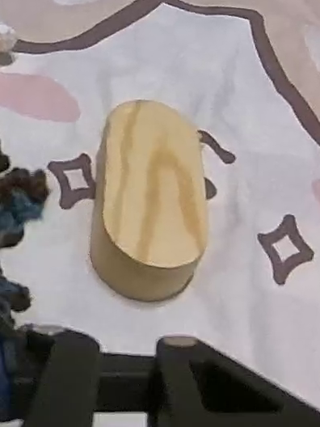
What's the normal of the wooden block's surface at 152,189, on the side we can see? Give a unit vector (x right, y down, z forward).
[0.25, -0.62, -0.74]

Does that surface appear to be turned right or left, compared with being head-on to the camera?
Right.

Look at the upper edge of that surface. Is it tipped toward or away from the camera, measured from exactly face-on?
Away.

